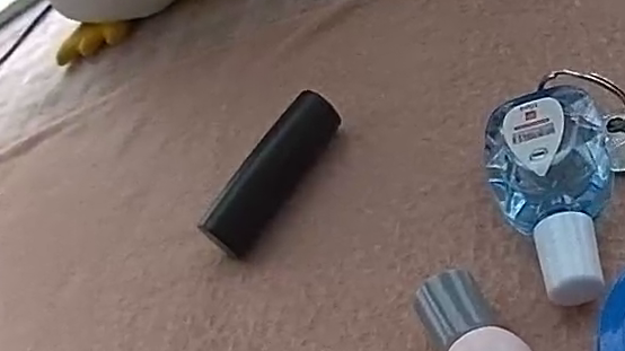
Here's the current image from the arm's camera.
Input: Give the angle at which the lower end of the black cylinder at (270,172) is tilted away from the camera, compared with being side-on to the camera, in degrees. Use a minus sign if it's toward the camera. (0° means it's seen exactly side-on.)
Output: -12
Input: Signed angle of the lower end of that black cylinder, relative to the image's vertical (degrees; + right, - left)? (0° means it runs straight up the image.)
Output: -38
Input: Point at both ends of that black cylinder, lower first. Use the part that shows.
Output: (217,245) and (327,102)
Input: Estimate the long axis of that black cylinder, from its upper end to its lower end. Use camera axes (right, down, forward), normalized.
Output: [-0.61, 0.75, -0.25]
